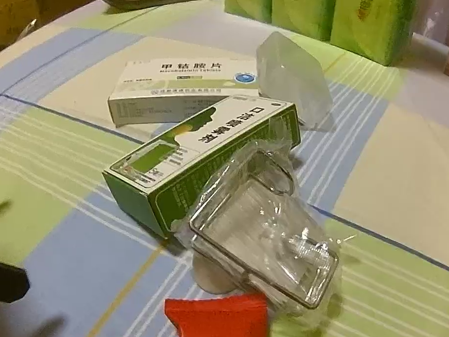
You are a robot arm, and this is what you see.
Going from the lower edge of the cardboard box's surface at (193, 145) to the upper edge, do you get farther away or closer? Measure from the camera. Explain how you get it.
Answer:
Normal (right, down, forward): (-0.17, -0.82, -0.55)
Result: Farther away
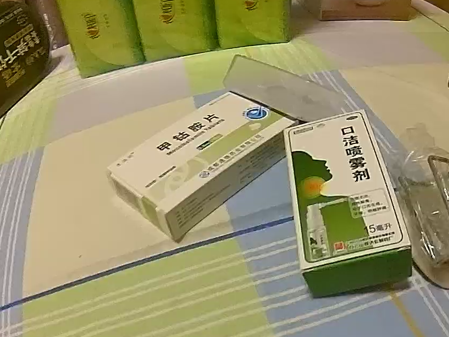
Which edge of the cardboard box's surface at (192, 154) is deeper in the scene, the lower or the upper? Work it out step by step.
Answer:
Normal (right, down, forward): (-0.15, -0.74, -0.66)
Result: The upper edge
